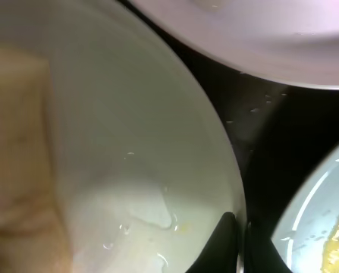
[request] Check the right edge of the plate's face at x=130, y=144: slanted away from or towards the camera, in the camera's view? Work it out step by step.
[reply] Normal (right, down, forward): [-0.28, 0.25, -0.93]
Result: Towards.
